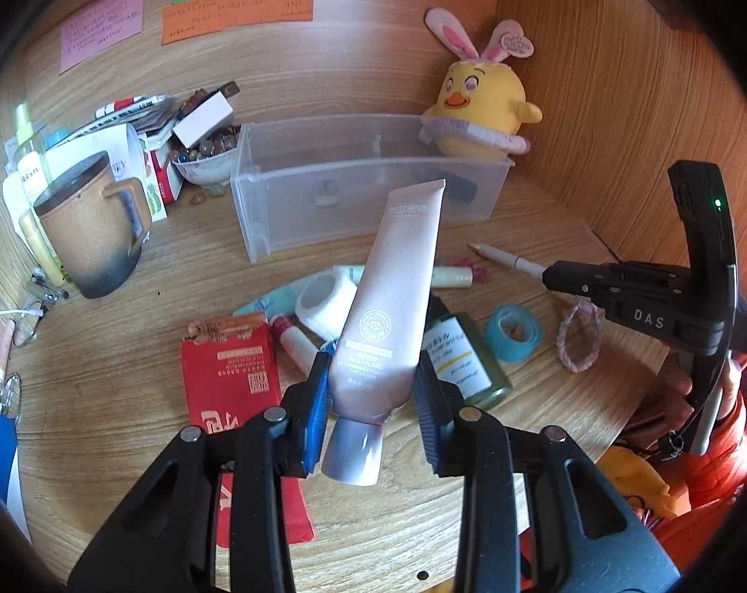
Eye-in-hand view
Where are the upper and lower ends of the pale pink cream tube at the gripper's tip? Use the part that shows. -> (419, 174) and (343, 482)
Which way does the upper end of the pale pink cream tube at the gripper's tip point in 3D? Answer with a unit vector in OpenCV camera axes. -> [0.24, -0.86, 0.45]
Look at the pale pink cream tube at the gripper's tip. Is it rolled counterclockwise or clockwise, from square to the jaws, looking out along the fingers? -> CW
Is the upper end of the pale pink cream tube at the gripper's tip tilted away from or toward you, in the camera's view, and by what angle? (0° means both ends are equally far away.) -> 29 degrees away
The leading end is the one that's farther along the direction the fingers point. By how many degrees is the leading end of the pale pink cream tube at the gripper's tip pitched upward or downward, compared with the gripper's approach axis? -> 45 degrees up
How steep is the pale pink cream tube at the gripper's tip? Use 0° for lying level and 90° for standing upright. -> 14 degrees
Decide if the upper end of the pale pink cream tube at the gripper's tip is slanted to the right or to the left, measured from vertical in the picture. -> right
